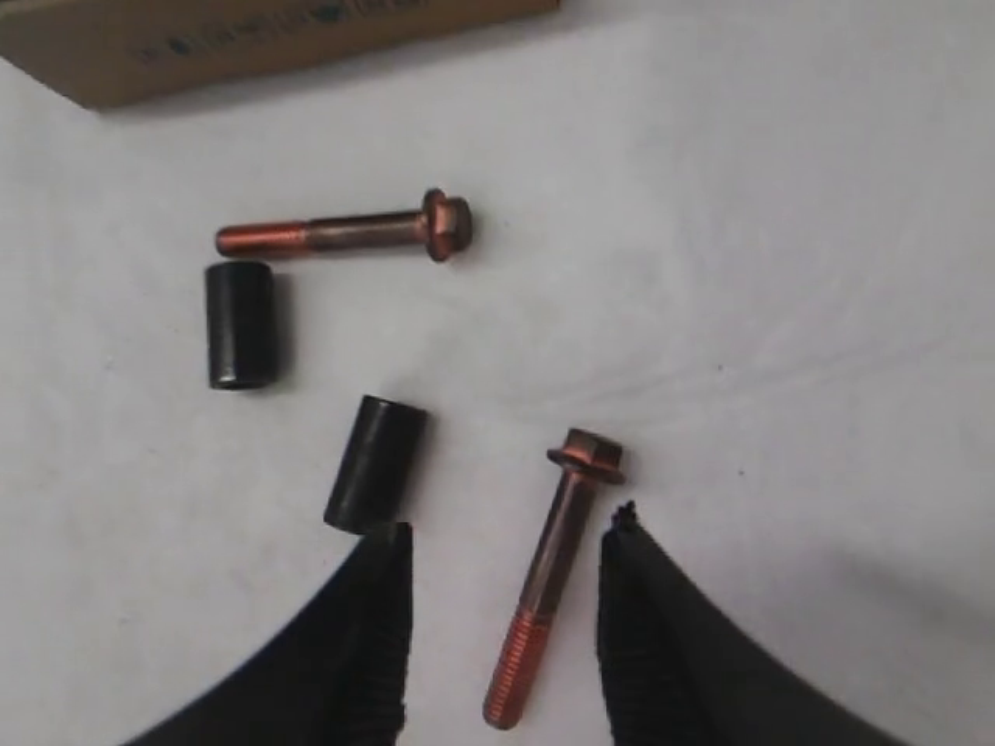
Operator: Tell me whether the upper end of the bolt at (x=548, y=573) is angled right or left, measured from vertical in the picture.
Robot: right
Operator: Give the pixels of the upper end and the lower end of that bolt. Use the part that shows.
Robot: (x=596, y=435) and (x=494, y=727)
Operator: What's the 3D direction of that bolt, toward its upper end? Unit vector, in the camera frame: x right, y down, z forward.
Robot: [0.34, -0.94, 0.02]
